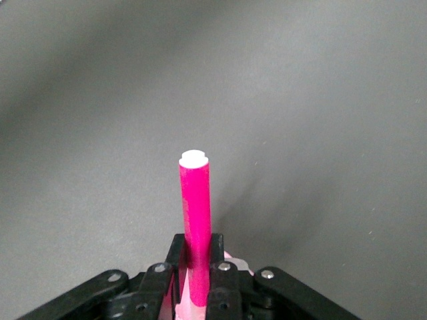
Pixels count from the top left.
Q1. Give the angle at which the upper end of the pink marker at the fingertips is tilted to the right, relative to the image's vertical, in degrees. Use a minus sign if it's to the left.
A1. -3

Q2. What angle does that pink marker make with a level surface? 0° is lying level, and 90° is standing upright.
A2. 33°.

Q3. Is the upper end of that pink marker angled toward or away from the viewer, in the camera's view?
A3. Toward the viewer.

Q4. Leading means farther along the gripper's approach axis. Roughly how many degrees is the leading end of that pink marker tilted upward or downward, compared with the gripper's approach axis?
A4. Downward by 73°.

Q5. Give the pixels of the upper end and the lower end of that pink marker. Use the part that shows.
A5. [194, 150] and [201, 318]

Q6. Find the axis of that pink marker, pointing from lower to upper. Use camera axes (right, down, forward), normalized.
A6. (-0.01, -0.93, -0.37)

